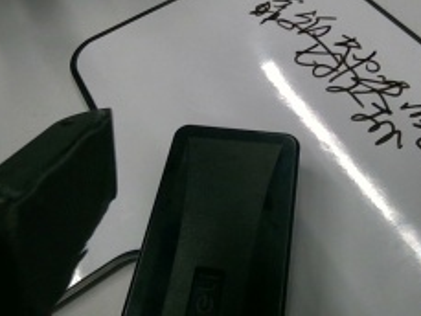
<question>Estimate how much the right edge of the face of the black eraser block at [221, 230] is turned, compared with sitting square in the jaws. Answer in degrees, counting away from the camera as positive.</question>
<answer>-5</answer>
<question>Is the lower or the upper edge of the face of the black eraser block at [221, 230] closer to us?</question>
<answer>the lower edge</answer>
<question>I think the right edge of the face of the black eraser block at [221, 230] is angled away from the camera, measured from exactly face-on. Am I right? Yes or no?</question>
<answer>no</answer>
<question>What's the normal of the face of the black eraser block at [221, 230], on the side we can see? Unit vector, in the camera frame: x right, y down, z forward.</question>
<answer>(-0.17, -0.44, -0.88)</answer>
